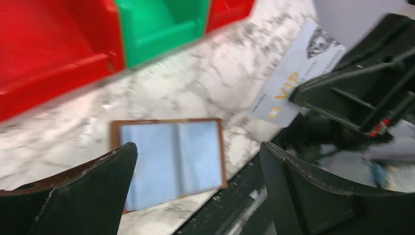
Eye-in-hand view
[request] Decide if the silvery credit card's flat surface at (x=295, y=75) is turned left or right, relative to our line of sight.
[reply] right
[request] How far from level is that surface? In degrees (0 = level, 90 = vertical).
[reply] 43°
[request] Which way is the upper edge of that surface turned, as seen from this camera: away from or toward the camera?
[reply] toward the camera
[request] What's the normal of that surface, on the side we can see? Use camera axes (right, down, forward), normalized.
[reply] [0.18, 0.49, -0.85]
